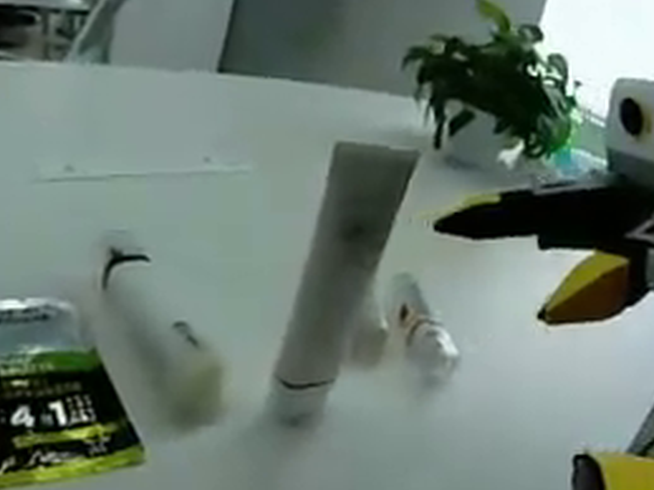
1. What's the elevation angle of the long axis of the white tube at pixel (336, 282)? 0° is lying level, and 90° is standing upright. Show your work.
Ends: lower (290, 421); upper (378, 141)
Axis, upper to lower (right, down, forward): (-0.25, 0.87, 0.41)
Up: (0.28, -0.86, -0.43)
Result: 88 deg
